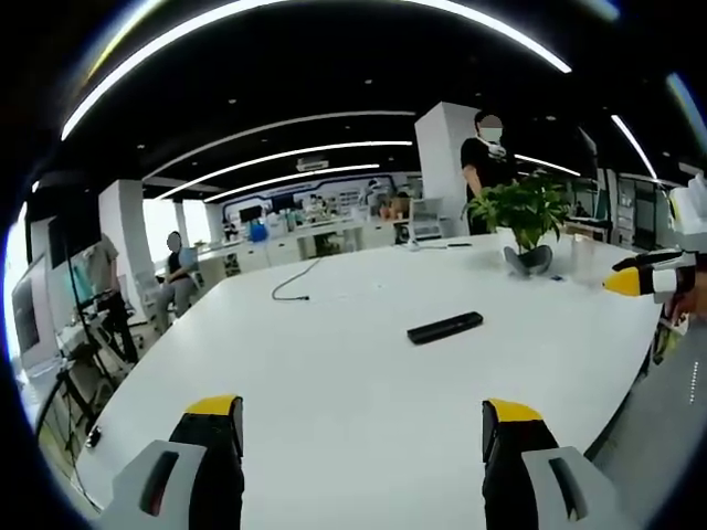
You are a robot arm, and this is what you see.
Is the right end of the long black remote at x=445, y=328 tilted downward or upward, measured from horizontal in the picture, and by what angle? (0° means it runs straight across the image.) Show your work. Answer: Ends: right x=481, y=316; left x=408, y=339
Result: Up by 17 degrees
